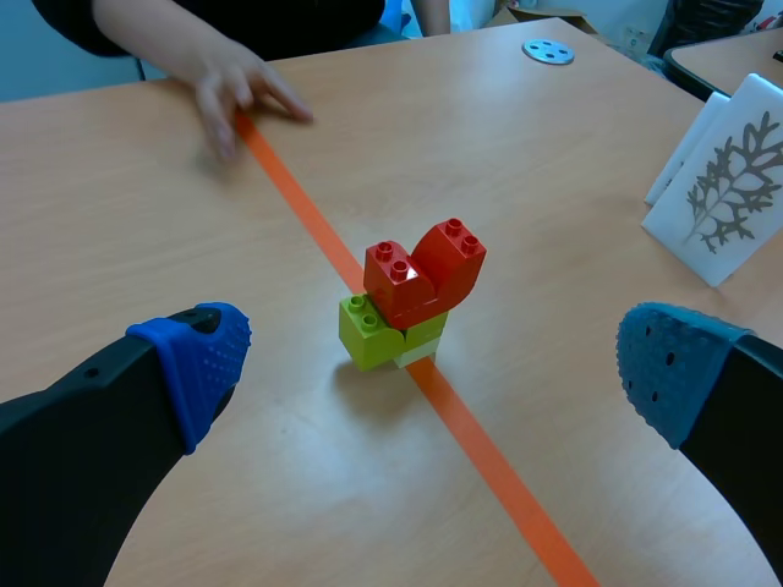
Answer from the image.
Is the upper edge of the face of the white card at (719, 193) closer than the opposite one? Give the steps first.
Normal (right, down, forward): (-0.88, 0.29, -0.38)
Result: Yes
